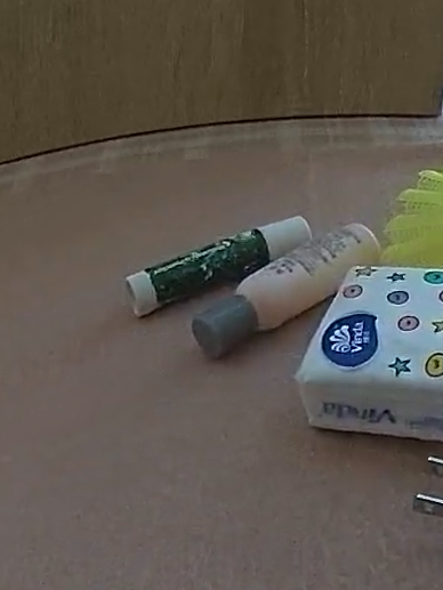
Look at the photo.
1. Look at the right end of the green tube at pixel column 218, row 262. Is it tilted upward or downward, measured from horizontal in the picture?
up
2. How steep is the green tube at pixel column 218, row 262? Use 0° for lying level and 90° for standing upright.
0°
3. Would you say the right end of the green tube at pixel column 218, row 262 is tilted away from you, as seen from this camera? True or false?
true
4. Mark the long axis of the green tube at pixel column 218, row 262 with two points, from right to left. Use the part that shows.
column 310, row 229 and column 128, row 300
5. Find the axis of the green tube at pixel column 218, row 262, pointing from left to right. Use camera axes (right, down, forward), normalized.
x=0.89, y=-0.34, z=0.29
